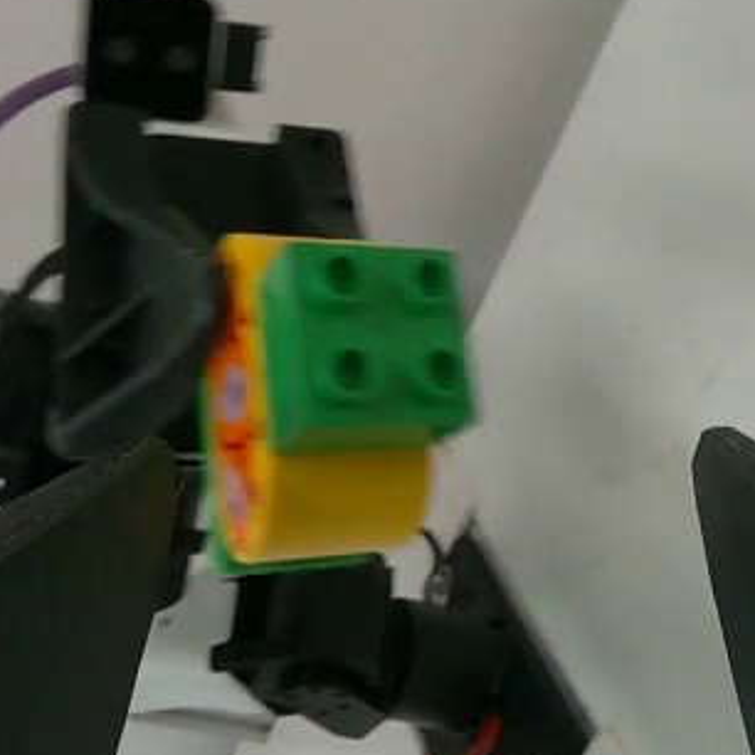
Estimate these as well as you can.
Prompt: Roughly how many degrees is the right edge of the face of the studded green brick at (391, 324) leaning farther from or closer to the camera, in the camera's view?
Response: farther by 19°

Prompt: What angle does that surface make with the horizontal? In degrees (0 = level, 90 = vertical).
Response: 87°

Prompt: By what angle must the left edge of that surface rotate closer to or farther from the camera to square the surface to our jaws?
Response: turn it farther from the camera by 24°

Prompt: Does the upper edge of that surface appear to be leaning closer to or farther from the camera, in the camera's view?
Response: farther

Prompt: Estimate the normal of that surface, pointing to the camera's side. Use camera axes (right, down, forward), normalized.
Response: x=0.31, y=-0.11, z=-0.94

